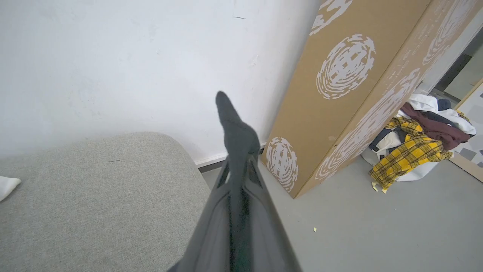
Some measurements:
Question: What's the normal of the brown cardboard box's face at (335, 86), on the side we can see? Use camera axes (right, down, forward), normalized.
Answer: [-0.84, 0.23, -0.50]

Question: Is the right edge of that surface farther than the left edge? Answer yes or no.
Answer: No.

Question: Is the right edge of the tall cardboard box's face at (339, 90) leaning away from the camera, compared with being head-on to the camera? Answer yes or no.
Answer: No.

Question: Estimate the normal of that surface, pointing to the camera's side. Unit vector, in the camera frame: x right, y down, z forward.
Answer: [-0.84, 0.23, -0.50]

